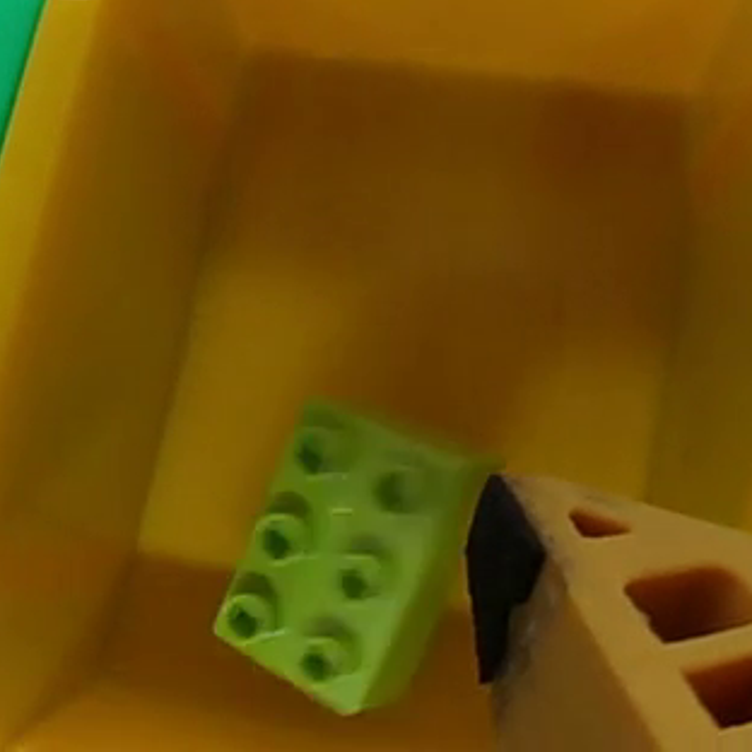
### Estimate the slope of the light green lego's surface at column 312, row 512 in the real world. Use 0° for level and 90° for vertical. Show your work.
Normal (right, down, forward): [-0.20, -0.10, -0.97]
Up: [-0.09, -0.10, -0.99]
Result: 7 deg

